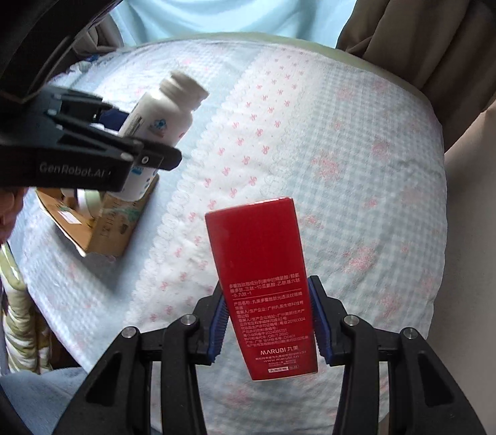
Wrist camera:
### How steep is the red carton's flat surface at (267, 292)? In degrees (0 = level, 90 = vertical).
16°

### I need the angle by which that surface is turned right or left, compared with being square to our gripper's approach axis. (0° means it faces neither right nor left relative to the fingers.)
right by 1°

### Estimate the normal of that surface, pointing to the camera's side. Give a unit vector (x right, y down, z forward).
(-0.08, 0.03, -1.00)

